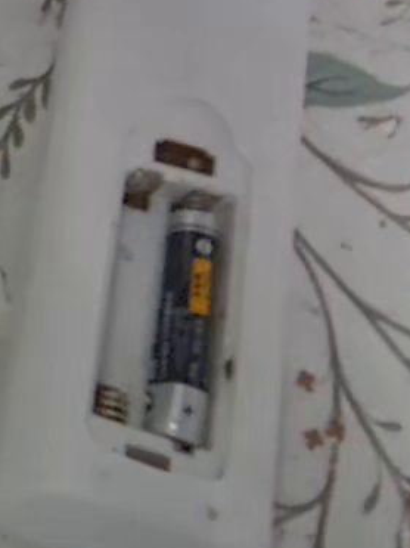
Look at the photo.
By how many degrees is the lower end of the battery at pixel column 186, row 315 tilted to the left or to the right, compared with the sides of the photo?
6° left.
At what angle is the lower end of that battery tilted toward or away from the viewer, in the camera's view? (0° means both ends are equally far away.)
18° toward.
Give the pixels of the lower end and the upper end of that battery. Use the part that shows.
column 171, row 443 and column 200, row 190
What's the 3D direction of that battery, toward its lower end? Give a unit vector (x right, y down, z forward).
[-0.12, 0.93, -0.34]
